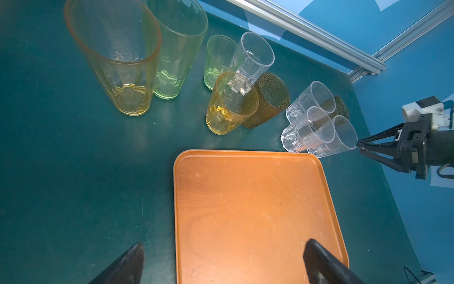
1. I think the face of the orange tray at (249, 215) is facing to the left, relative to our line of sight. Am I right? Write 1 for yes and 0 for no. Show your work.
Normal (right, down, forward): x=0.41, y=-0.38, z=-0.83
Result: 0
